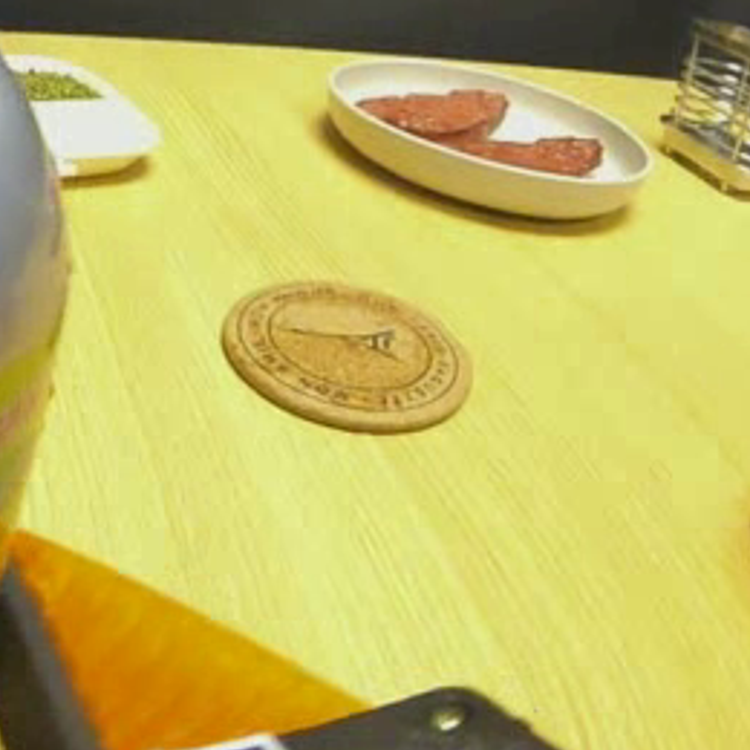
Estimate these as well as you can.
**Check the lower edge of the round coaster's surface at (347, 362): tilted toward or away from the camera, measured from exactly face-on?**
toward the camera

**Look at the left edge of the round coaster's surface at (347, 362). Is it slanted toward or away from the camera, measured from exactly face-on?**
toward the camera

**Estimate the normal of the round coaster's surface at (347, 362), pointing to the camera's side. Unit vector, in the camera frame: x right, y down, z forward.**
x=0.30, y=-0.78, z=-0.56

